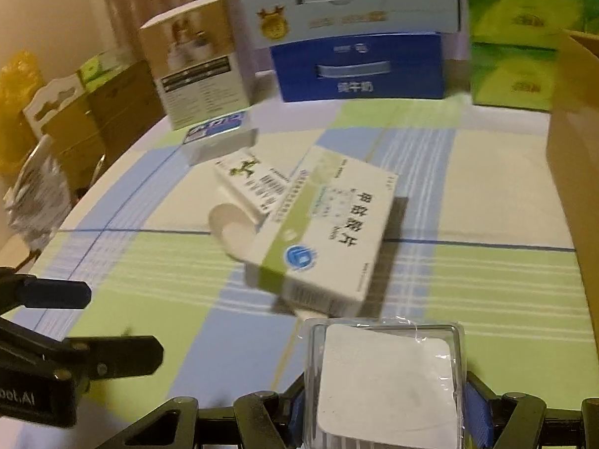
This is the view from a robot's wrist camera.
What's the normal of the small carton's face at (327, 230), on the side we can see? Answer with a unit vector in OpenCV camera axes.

[0.12, -0.66, -0.74]

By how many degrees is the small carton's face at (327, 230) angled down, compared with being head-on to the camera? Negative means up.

-41

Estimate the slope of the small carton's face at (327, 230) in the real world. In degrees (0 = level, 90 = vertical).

23 deg

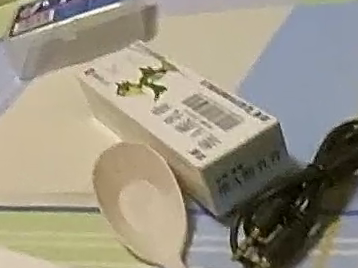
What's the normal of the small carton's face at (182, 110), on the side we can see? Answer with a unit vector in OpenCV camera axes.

[-0.31, -0.79, -0.53]

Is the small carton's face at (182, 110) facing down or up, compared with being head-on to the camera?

up

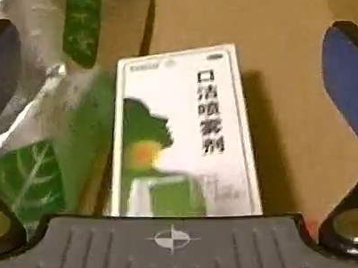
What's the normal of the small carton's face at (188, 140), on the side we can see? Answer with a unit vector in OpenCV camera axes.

[-0.16, -0.64, -0.75]

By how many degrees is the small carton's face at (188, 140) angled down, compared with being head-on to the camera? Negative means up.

-40

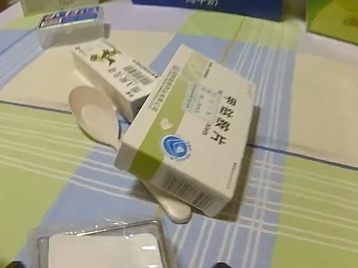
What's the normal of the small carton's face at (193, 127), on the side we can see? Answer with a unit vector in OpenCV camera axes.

[0.36, -0.60, -0.71]

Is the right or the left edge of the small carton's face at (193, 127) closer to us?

the left edge

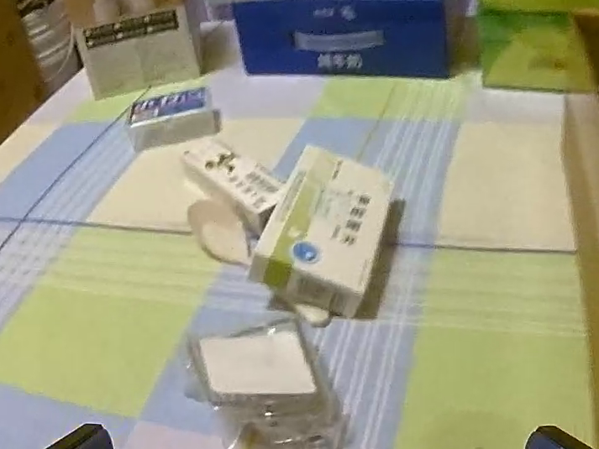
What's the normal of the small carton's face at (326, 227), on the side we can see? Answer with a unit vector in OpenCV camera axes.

[0.24, -0.68, -0.69]

